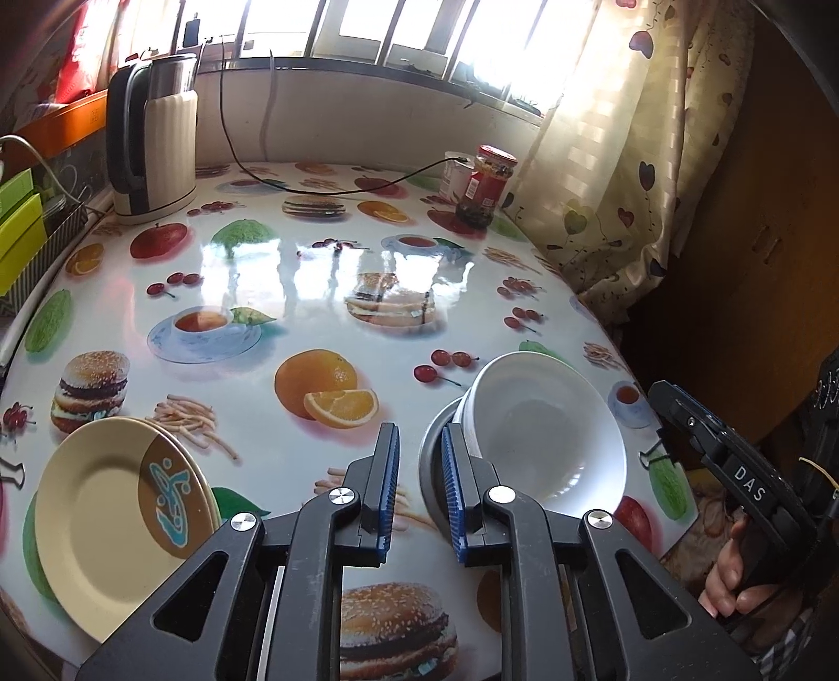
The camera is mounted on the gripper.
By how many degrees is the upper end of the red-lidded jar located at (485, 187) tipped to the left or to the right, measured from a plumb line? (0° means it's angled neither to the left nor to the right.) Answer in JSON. {"direction": "left", "degrees": 3}
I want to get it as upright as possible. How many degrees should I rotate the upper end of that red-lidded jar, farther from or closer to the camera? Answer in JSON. {"turn": "closer", "degrees": 1}
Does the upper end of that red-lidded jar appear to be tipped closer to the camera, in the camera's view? yes
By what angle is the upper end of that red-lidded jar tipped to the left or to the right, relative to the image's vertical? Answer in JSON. {"direction": "right", "degrees": 20}
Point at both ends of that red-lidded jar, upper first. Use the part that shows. (498, 148) and (471, 226)
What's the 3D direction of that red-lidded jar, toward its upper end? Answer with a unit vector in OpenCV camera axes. [0.23, -0.69, -0.69]
